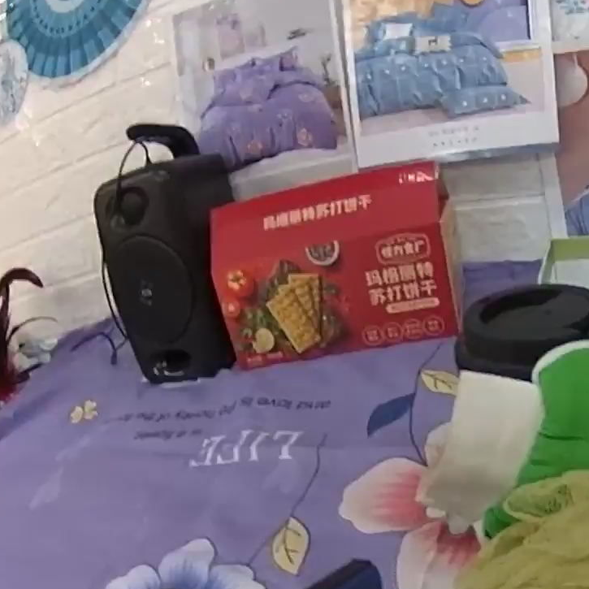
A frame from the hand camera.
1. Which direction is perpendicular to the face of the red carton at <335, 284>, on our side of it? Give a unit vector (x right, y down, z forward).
[-0.31, 0.32, -0.90]
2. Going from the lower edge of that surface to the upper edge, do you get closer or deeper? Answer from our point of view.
closer
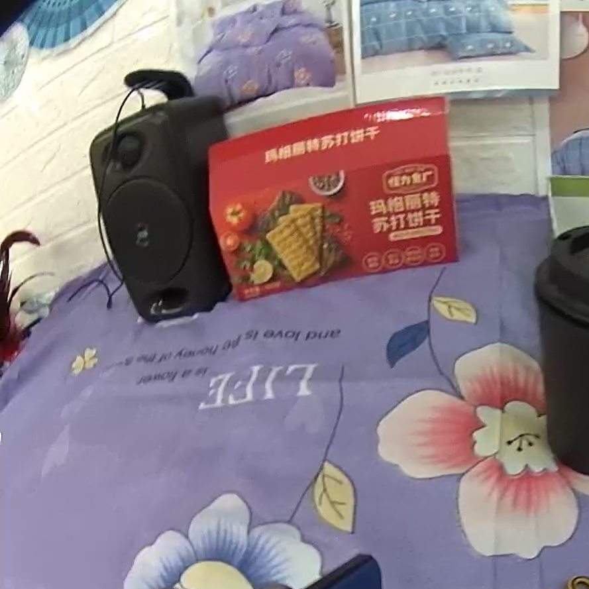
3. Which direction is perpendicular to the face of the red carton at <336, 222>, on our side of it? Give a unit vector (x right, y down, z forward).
[-0.20, 0.45, -0.87]
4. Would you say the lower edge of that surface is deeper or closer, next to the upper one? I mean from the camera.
deeper
